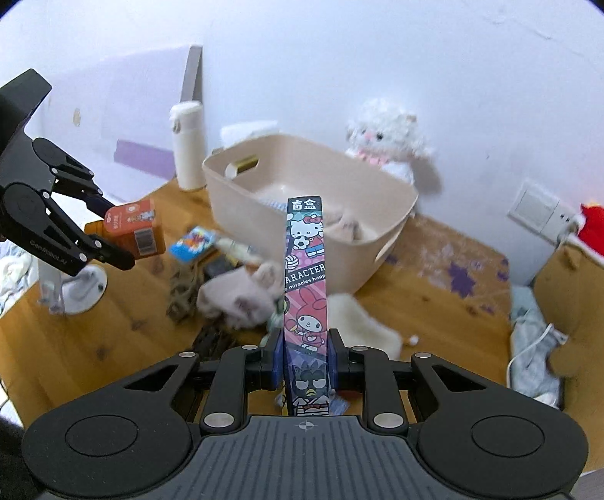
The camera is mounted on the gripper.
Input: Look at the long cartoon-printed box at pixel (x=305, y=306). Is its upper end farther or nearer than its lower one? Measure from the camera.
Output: farther
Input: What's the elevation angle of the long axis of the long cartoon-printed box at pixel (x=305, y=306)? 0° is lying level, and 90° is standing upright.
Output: 23 degrees
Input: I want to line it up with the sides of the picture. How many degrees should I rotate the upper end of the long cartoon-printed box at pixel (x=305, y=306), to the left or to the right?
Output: 0 degrees
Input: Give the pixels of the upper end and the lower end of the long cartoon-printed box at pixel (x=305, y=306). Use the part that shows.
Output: (x=306, y=196) and (x=305, y=415)
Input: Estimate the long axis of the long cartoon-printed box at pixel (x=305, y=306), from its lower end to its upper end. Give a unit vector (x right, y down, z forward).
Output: (0.01, -0.91, 0.41)
